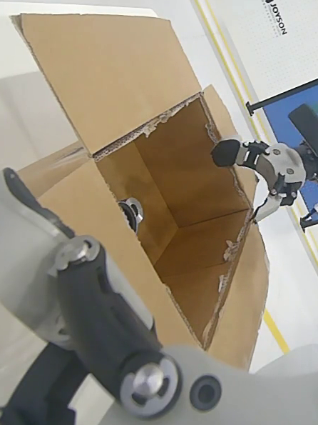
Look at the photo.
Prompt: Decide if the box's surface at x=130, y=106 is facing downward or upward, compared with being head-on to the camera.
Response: Up

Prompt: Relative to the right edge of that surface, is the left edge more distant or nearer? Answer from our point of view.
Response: Nearer

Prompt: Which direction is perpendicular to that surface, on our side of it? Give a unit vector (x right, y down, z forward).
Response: [0.81, -0.21, -0.55]

